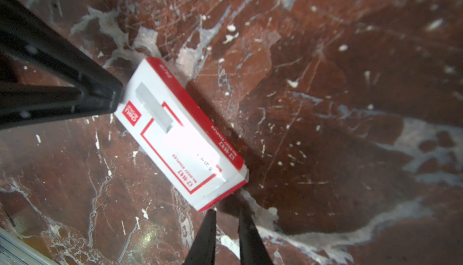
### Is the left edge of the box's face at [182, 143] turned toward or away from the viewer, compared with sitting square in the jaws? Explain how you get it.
Normal (right, down, forward): [-0.27, 0.34, -0.90]
Line between the fingertips: [1.00, 0.00, 0.05]
Result: away from the viewer

